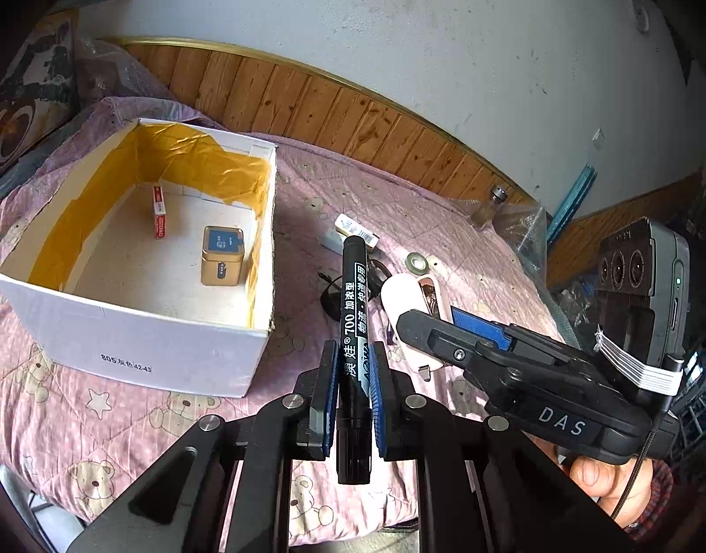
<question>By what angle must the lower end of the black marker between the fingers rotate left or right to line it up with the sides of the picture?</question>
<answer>turn it 1 deg right</answer>
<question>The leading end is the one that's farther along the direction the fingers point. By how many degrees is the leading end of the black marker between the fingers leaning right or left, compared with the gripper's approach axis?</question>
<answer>1 deg right</answer>
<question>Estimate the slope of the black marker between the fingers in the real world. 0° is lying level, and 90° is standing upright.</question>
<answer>6 deg</answer>
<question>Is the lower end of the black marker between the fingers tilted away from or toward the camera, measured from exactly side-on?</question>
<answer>toward</answer>
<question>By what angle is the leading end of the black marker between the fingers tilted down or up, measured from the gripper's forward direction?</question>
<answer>35 deg up</answer>
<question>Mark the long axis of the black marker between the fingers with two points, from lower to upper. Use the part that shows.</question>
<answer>x=352, y=484 and x=355, y=235</answer>
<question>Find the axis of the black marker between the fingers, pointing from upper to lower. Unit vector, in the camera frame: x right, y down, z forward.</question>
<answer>[-0.01, 0.77, -0.64]</answer>
